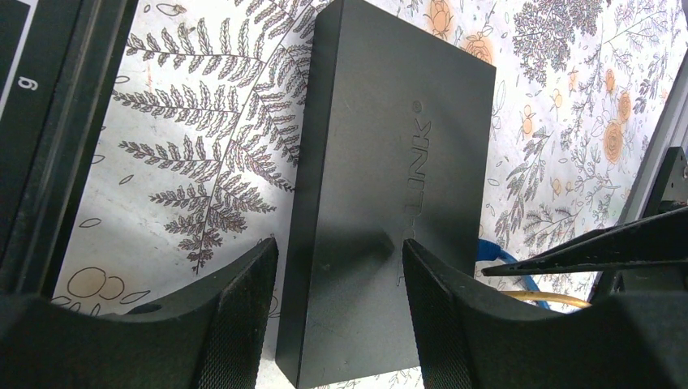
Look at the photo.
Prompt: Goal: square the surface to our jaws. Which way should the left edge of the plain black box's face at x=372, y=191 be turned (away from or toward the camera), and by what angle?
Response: Turn it away from the camera by 29 degrees.

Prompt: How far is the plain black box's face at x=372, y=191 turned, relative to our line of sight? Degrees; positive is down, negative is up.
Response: 0

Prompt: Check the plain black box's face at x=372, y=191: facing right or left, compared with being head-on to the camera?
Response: Right.

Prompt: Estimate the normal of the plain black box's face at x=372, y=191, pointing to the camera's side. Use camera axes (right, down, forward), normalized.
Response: (0.48, 0.01, -0.88)

